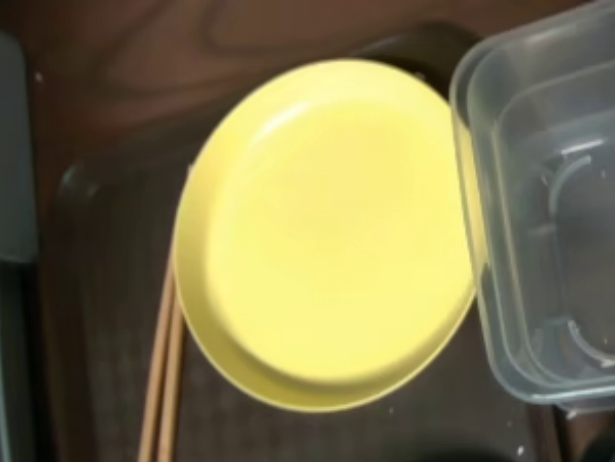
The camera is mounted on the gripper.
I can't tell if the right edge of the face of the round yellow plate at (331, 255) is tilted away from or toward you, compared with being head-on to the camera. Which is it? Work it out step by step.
Normal (right, down, forward): [-0.50, -0.22, -0.84]
Result: Toward me.
